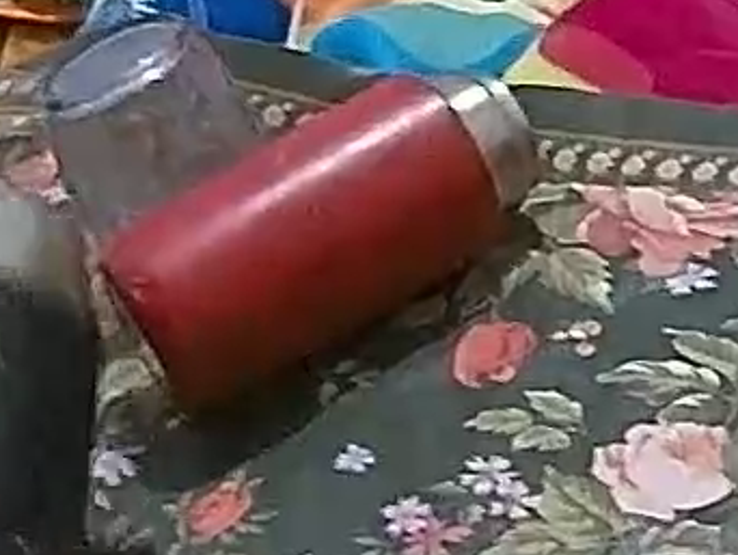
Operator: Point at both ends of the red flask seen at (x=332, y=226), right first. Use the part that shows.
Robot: (x=526, y=115) and (x=142, y=344)
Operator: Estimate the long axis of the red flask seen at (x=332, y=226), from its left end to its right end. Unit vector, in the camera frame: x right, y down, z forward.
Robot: (0.83, -0.50, 0.25)
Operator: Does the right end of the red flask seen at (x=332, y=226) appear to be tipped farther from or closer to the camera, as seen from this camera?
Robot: farther from the camera
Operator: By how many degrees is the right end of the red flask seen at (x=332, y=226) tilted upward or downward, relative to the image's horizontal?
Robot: upward by 31°
